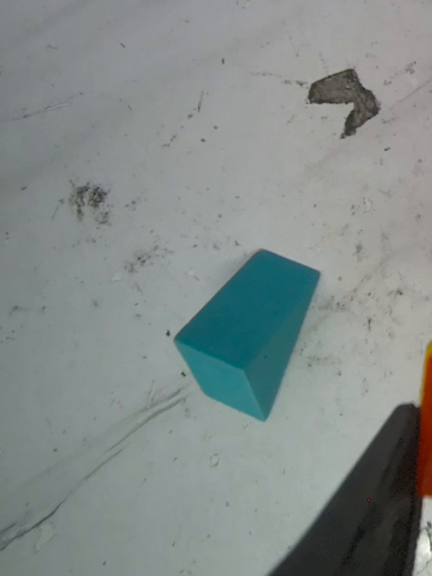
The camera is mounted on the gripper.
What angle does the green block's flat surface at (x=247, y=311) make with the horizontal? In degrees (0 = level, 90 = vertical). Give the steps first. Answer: Normal (right, down, forward): (-0.25, -0.59, -0.77)
Up: (-0.64, 0.07, -0.77)
Result: 45°.
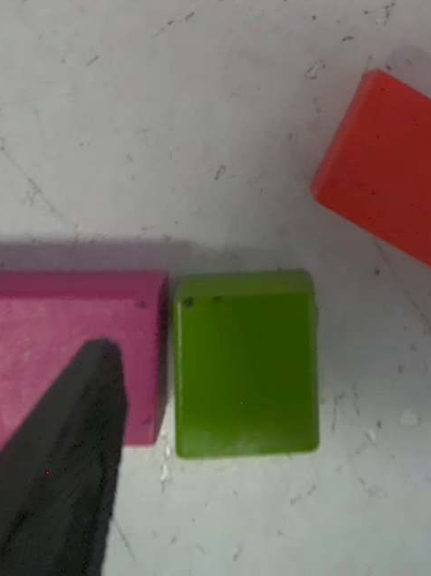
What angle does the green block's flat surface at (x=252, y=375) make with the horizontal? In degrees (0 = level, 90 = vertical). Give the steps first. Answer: Normal (right, down, forward): (-0.06, 0.28, -0.96)
Up: (-0.07, 0.30, -0.95)
Result: 1°.
